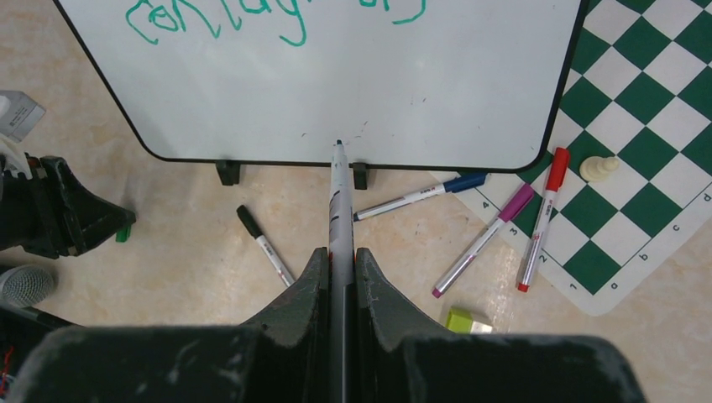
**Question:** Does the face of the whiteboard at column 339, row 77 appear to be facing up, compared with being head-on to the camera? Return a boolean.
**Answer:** false

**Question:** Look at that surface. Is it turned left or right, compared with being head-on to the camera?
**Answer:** left

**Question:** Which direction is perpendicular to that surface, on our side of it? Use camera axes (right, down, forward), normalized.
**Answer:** x=-0.20, y=0.69, z=-0.69

